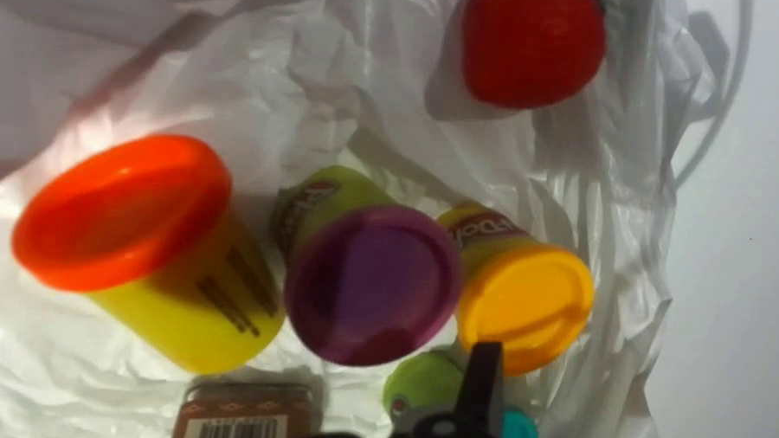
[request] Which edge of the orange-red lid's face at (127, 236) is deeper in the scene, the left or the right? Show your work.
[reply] Normal (right, down, forward): x=-0.20, y=-0.64, z=-0.74
Result: the left edge
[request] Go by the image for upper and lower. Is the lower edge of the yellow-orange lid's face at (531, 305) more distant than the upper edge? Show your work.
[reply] Normal (right, down, forward): x=0.30, y=0.35, z=-0.89
Result: yep
